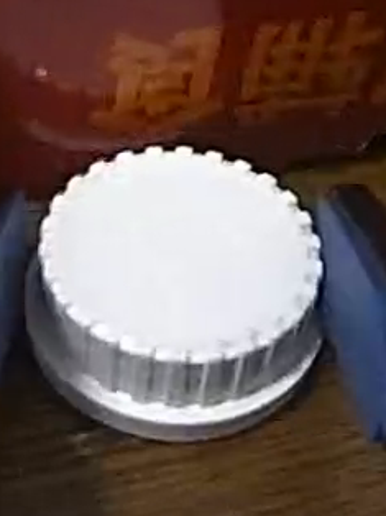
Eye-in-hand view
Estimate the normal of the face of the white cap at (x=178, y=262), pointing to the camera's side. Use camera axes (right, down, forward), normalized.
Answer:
(0.05, -0.61, -0.79)
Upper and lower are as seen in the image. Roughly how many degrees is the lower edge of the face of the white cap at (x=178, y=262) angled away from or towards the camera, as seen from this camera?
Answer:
towards the camera by 38 degrees
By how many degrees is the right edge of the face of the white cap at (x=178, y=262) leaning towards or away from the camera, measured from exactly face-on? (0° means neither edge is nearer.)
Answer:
away from the camera by 3 degrees
